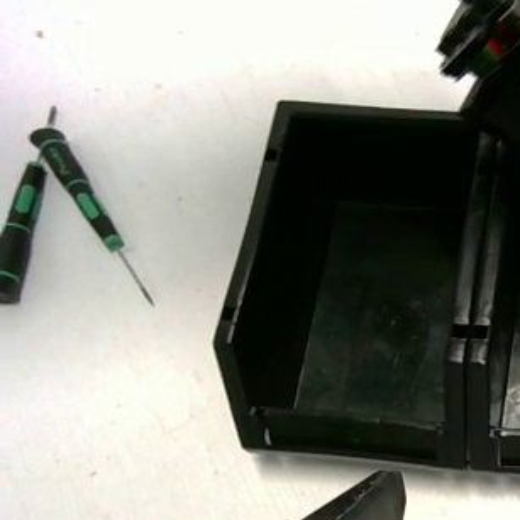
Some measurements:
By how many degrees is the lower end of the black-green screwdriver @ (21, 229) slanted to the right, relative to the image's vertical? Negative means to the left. -12
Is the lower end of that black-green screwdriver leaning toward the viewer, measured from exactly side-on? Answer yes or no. Yes
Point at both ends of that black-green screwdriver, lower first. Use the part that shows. (4, 303) and (37, 154)
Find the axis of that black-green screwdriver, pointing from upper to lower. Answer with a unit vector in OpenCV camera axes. (-0.10, 0.85, -0.52)
